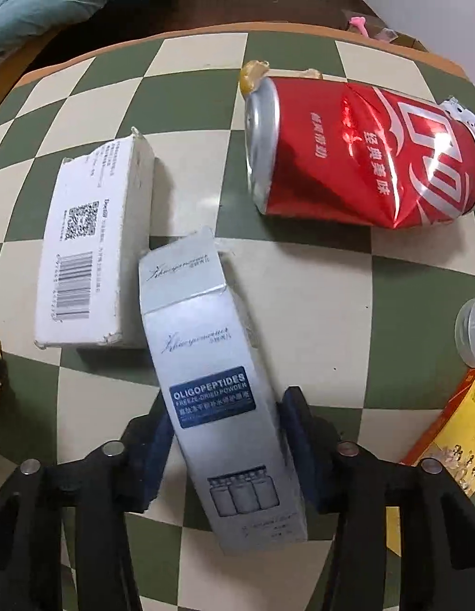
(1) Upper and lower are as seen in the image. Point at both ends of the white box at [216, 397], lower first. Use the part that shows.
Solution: [272, 552] and [168, 238]
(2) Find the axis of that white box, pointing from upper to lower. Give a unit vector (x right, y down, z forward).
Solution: x=0.32, y=0.91, z=-0.25
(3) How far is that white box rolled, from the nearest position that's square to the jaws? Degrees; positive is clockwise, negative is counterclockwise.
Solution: -21
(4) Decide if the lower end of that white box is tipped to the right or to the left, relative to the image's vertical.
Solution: Right.
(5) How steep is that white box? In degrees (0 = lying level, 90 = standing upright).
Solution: 4 degrees.
